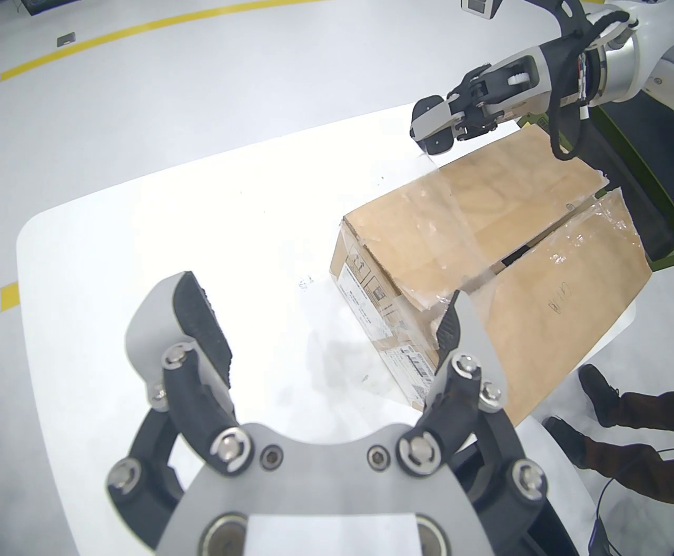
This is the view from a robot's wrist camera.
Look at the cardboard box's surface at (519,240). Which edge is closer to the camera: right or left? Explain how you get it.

Normal (right, down, forward): [0.13, -0.26, -0.96]
Result: Left.

